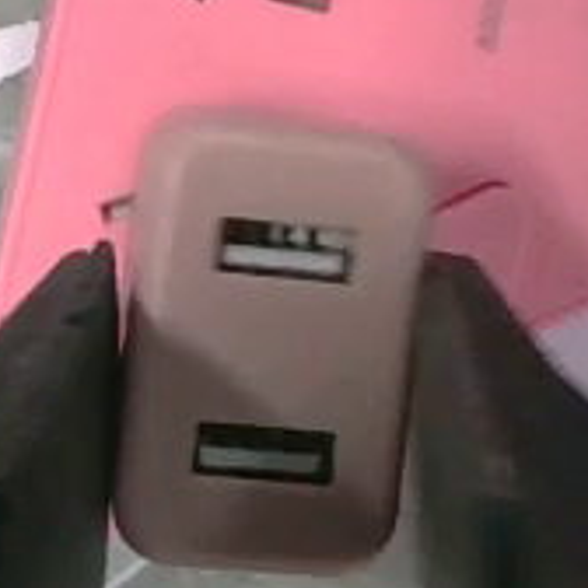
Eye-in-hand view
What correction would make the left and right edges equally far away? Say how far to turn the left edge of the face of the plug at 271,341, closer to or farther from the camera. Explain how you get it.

Normal (right, down, forward): x=0.04, y=0.04, z=-1.00
Result: turn it farther from the camera by 2 degrees

